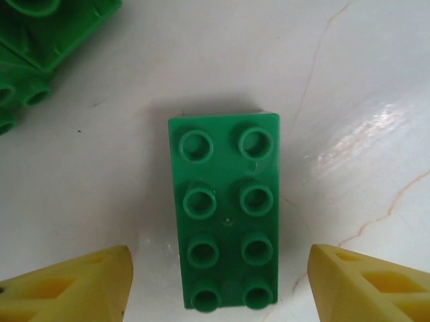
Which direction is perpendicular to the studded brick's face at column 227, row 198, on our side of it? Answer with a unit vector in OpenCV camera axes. x=-0.01, y=0.21, z=-0.98
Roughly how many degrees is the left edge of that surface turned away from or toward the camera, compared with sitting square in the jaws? 0°
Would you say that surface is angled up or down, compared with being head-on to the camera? down
